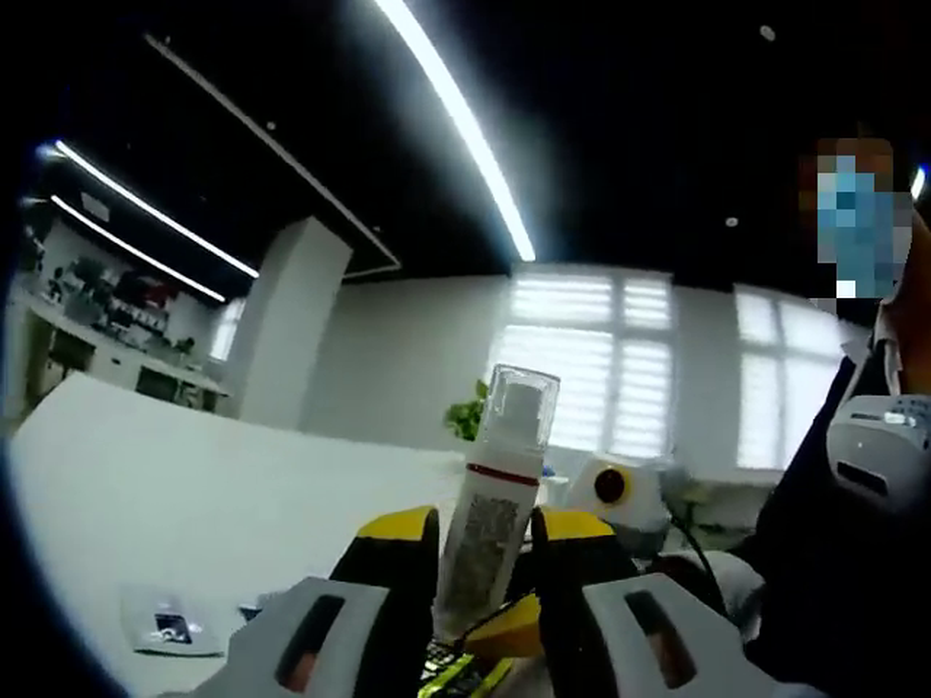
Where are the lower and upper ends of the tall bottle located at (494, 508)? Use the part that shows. (457, 642) and (525, 368)
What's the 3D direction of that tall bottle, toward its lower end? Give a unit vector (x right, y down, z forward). (-0.23, 0.95, -0.22)
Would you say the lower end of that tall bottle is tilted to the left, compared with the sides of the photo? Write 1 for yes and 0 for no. 1
